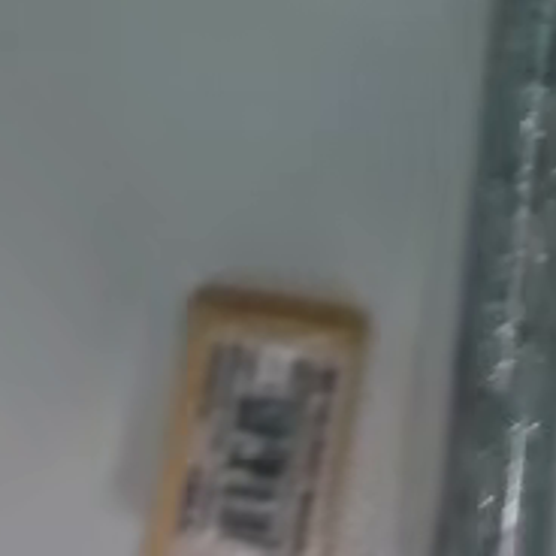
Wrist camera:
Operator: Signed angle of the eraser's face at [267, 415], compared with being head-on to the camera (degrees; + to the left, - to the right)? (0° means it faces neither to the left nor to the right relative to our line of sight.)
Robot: 7
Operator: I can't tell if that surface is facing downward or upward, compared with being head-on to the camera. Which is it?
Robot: down
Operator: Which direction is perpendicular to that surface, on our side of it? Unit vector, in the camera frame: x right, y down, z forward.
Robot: (-0.12, 0.14, -0.98)
